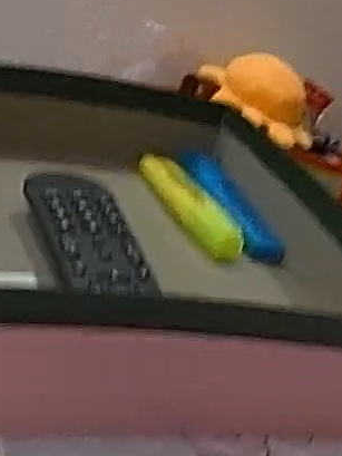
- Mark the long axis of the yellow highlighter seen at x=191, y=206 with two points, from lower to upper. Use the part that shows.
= x=236, y=259 and x=144, y=155
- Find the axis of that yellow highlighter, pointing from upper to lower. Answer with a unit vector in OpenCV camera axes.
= (0.40, 0.51, -0.76)
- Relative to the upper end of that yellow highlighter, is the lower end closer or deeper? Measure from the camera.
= closer
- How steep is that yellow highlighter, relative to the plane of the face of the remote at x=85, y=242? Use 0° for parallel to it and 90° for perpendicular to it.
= 5 degrees
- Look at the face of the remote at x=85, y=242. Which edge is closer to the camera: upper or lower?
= lower
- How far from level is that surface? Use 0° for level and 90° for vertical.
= 5 degrees
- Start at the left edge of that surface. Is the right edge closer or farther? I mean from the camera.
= farther
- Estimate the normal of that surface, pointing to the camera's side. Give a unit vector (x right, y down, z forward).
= (0.34, -0.81, -0.48)
